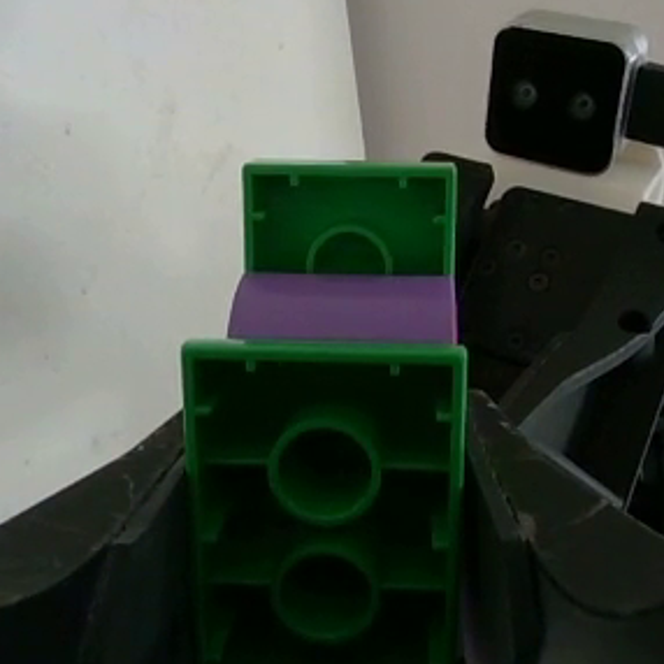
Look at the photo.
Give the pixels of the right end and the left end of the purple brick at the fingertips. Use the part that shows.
(456, 310) and (228, 307)
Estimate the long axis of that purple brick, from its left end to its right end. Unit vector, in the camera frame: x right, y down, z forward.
x=1.00, y=0.01, z=0.00
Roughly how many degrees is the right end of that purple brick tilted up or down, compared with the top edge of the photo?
1° down.
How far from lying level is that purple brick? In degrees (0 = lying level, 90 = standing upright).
70°.
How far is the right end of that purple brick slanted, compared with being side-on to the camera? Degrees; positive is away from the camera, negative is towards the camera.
1
